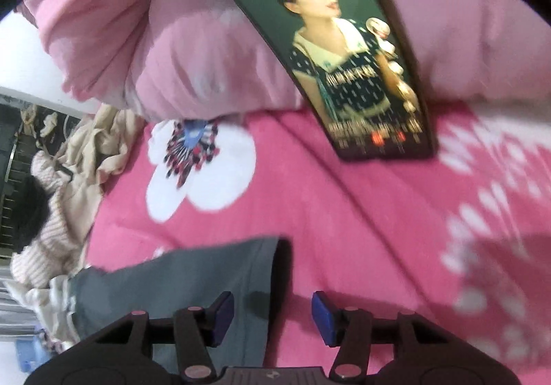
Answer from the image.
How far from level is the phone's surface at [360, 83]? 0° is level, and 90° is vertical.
62 degrees
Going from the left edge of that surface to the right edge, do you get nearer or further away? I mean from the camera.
Nearer
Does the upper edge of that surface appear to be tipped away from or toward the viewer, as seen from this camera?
Toward the viewer
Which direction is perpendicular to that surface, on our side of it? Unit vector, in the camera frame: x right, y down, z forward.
(-0.42, 0.74, -0.53)
